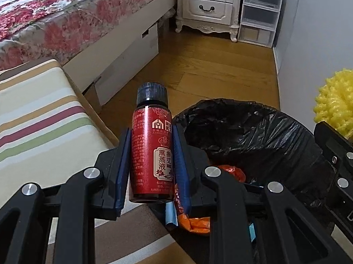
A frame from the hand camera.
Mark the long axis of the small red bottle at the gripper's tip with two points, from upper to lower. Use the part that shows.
x=151, y=82 and x=151, y=202

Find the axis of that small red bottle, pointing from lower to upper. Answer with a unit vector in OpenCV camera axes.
[-0.07, -0.88, 0.46]

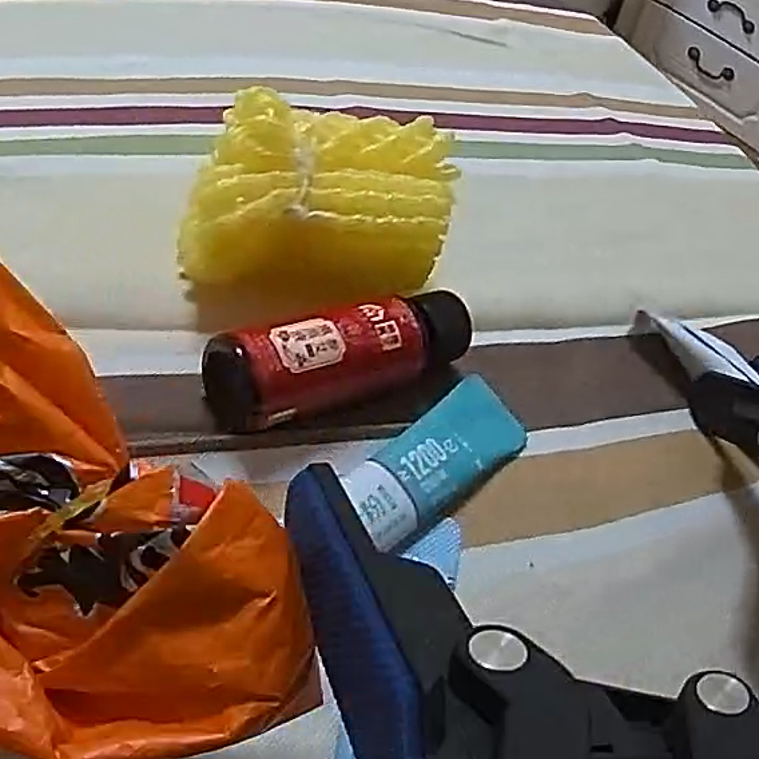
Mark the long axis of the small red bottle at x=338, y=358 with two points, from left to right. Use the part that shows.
x=205, y=398 and x=469, y=315

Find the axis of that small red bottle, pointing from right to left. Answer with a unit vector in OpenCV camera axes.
[-0.78, 0.26, -0.57]

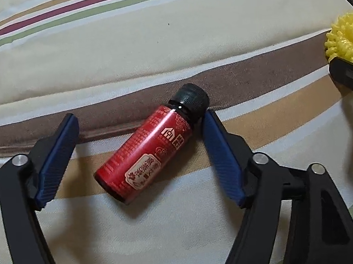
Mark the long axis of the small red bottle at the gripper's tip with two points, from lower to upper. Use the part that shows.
x=106, y=192 and x=202, y=89

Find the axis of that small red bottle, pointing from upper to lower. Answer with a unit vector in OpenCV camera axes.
[-0.62, 0.73, -0.29]

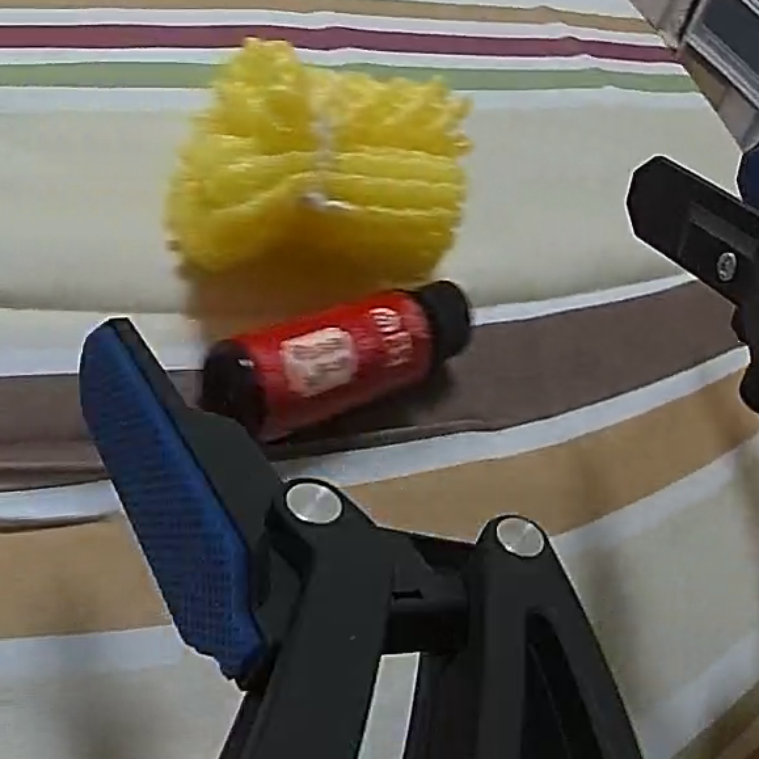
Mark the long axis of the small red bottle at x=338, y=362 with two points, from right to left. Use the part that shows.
x=471, y=313 and x=201, y=403

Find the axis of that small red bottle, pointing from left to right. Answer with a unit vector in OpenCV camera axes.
[0.74, -0.23, 0.64]

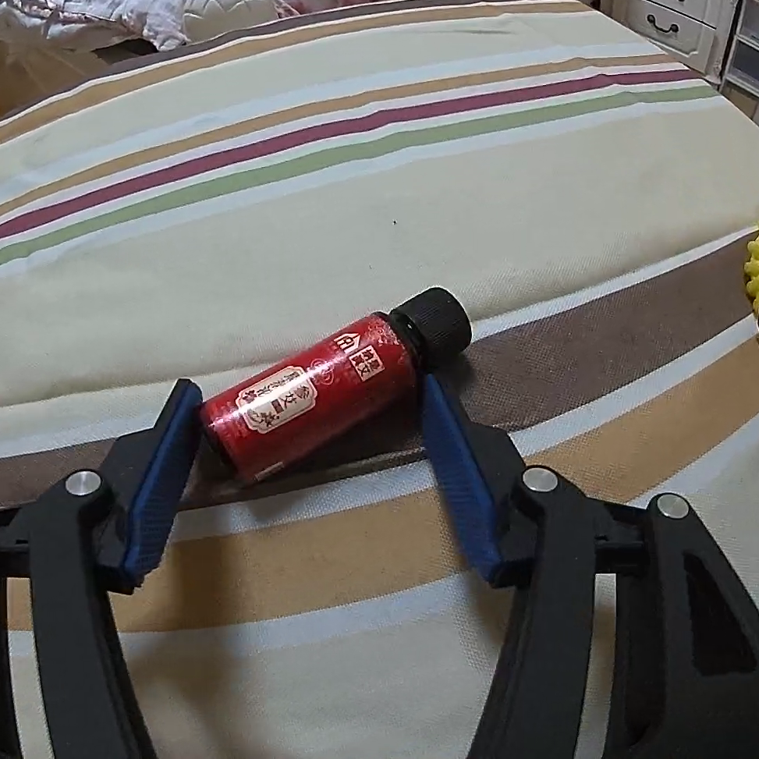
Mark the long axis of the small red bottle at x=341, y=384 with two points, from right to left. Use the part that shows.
x=463, y=308 and x=215, y=454

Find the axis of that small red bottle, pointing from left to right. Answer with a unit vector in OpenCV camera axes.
[0.81, -0.50, 0.29]

